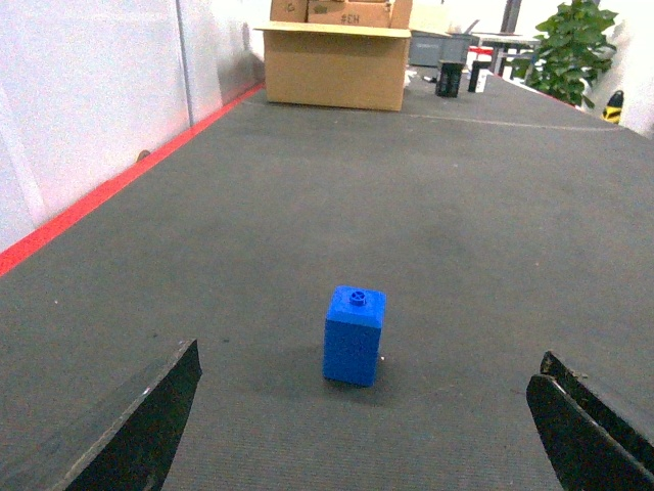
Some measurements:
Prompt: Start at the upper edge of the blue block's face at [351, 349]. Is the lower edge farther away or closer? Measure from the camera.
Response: Farther away

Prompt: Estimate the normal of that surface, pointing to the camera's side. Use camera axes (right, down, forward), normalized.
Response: x=-0.20, y=0.48, z=-0.85

